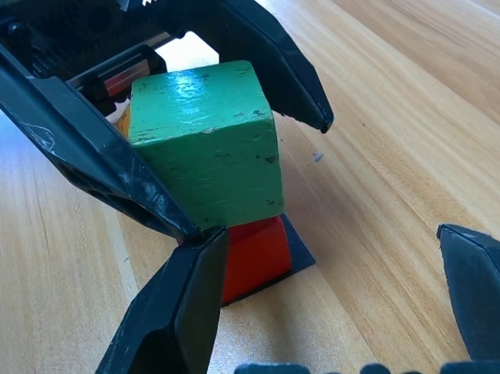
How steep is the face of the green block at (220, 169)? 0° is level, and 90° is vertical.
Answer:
84°
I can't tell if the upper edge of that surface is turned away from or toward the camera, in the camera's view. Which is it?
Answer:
toward the camera
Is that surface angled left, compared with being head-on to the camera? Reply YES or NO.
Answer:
NO
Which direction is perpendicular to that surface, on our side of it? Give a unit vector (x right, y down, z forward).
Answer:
x=0.19, y=0.62, z=-0.76
